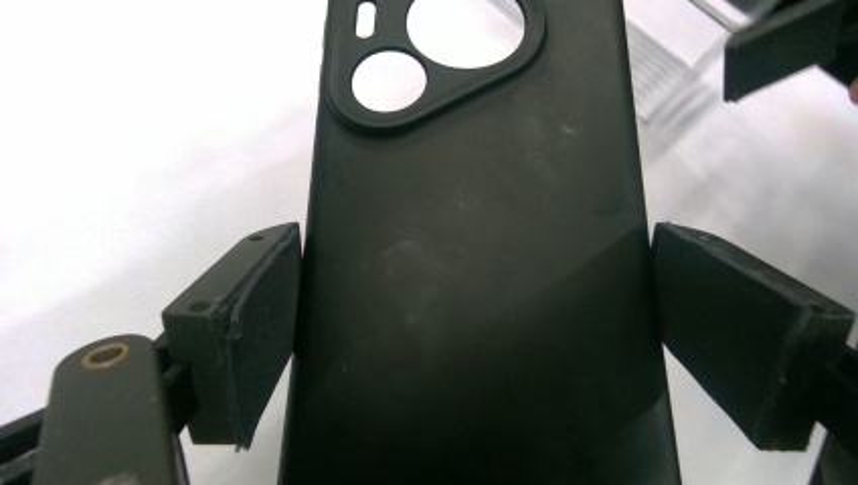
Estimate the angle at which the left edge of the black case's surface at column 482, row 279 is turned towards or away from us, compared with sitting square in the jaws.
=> 2 deg away
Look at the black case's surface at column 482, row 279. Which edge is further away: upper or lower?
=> upper
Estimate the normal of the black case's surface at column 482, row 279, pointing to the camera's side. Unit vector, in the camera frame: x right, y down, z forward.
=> [-0.03, -0.27, -0.96]
